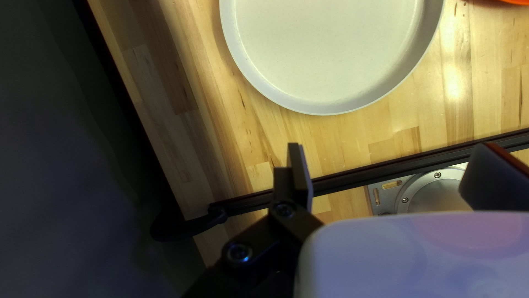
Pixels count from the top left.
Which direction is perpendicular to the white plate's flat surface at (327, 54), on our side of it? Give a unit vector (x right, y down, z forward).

(-0.01, 0.31, -0.95)

